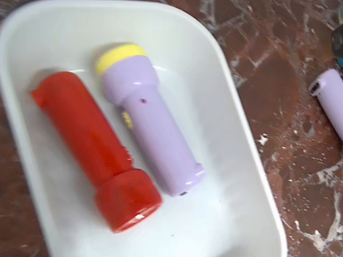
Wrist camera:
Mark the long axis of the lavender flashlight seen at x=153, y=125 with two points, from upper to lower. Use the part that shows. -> x=113, y=48 and x=187, y=192
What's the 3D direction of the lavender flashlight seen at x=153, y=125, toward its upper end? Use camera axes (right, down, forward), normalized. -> (-0.45, -0.88, 0.12)
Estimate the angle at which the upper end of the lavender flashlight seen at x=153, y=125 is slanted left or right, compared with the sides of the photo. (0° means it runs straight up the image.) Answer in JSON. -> {"direction": "left", "degrees": 27}
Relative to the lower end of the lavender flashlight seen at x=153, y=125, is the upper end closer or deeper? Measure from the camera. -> Deeper
